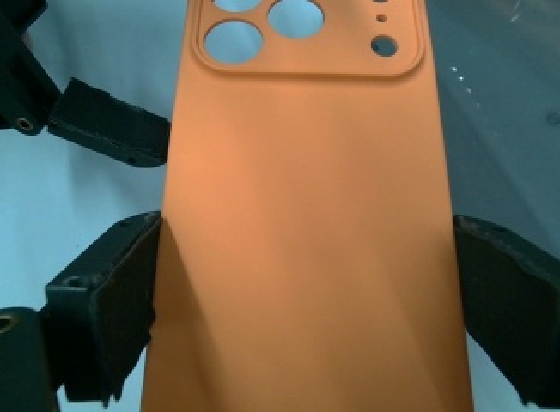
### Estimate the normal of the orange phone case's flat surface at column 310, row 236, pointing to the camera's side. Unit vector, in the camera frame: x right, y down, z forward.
(0.00, -0.25, -0.97)

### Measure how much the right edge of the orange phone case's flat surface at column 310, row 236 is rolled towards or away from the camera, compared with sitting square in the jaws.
towards by 2°

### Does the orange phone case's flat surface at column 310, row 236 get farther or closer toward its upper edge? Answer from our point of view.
farther

